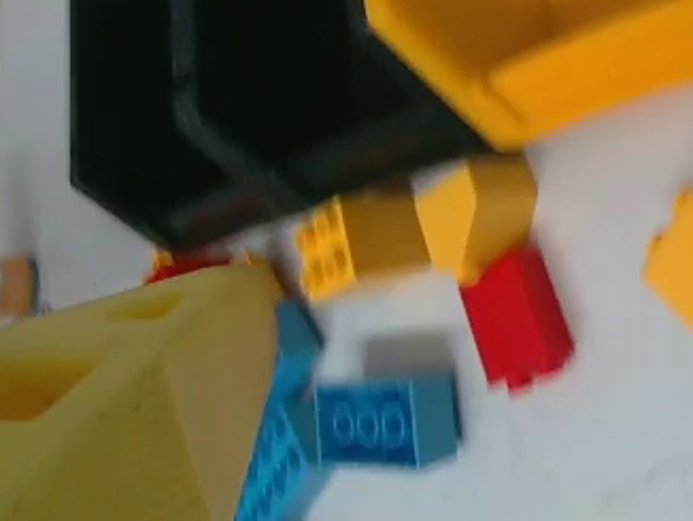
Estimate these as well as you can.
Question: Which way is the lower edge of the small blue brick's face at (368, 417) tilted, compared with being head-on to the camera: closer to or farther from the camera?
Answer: farther from the camera

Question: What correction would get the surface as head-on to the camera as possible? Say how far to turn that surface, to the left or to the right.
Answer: turn it 54 degrees to the right

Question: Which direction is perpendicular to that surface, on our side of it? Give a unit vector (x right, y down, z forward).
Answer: (-0.81, 0.12, -0.58)

